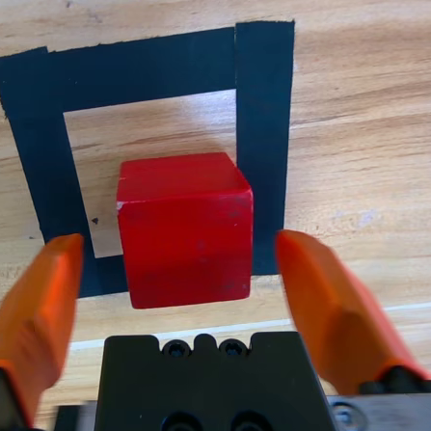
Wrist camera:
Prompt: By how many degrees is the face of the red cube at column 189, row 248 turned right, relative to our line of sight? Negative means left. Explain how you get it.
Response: Normal (right, down, forward): (0.16, 0.46, -0.87)
Result: 7

